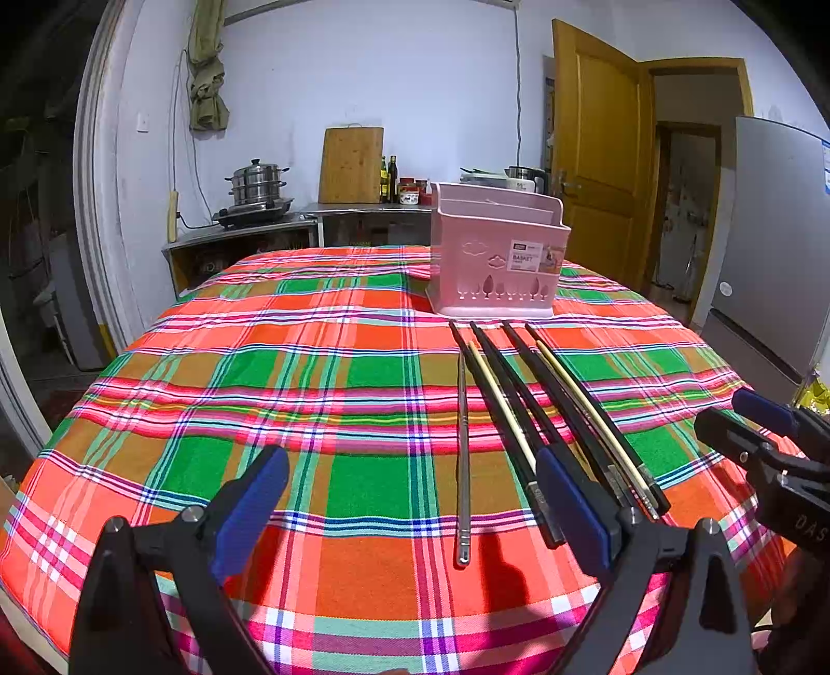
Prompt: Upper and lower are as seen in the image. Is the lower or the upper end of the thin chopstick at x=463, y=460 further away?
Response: the upper end

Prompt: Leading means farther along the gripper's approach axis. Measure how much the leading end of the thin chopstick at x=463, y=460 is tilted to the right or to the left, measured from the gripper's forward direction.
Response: 7° to the right

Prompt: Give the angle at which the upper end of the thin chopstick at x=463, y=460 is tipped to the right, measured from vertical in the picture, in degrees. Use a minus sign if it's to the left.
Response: -1

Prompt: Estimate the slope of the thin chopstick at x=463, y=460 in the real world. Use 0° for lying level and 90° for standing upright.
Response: 1°

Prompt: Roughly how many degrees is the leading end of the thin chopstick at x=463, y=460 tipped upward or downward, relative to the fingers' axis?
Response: 16° upward

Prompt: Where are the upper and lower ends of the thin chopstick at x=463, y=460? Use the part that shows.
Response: x=460, y=352 and x=462, y=566

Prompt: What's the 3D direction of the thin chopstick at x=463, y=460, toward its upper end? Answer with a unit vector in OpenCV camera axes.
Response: x=0.10, y=-0.47, z=0.88

